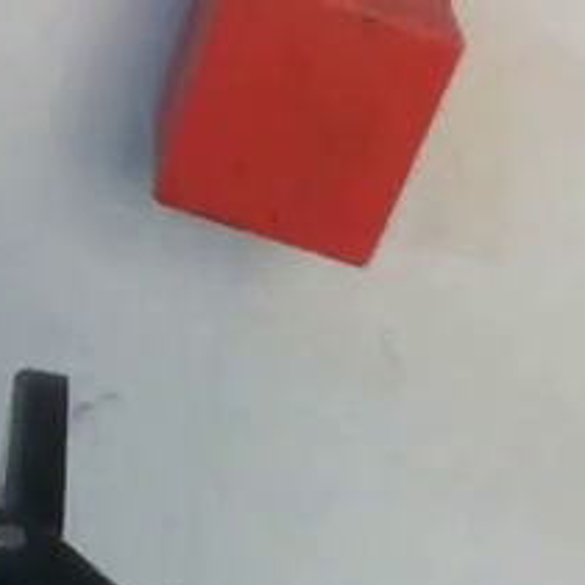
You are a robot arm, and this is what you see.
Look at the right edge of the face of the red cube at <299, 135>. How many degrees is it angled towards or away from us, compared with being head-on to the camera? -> away from us by 1 degree
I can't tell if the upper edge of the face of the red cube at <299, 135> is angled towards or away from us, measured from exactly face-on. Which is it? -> towards us
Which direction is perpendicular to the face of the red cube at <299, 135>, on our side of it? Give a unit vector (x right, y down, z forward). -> [0.02, 0.46, -0.89]
